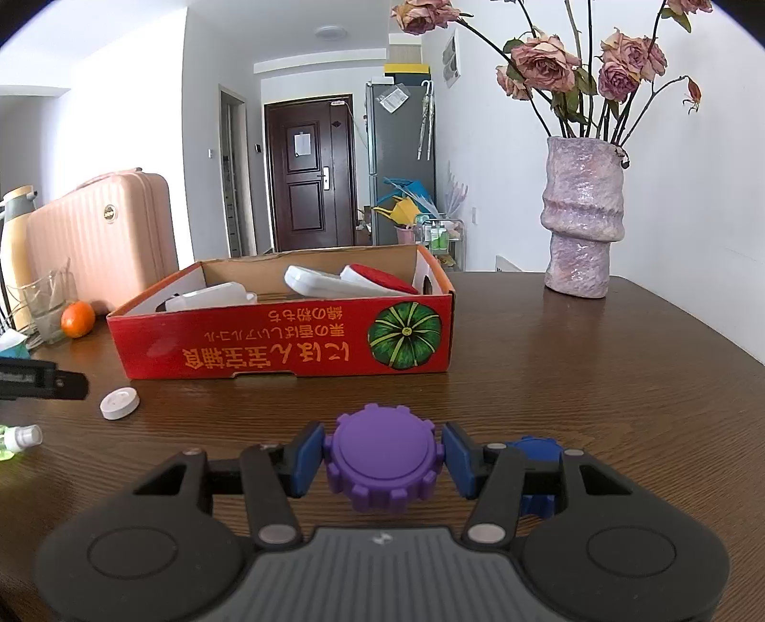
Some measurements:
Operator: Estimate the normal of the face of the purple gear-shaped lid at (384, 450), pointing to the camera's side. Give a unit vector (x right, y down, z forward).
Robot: [0.03, -0.84, -0.54]
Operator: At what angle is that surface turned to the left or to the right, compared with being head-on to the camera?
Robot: 2 degrees right.
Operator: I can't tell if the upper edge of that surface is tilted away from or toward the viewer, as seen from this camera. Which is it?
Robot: Away.
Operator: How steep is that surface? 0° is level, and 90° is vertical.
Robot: 12 degrees.
